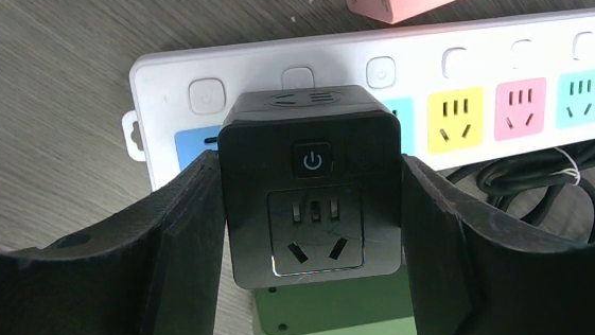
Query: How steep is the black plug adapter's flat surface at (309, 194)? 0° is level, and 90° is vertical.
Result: 15 degrees
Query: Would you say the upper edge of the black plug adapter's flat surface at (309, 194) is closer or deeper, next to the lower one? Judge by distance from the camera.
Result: closer
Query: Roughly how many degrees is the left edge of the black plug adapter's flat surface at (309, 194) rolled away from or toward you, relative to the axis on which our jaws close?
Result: toward by 5 degrees
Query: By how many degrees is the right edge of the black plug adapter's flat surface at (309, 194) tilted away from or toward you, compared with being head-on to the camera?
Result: away by 4 degrees
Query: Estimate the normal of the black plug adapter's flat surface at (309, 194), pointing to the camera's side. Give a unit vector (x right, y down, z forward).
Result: [0.04, 0.31, -0.95]
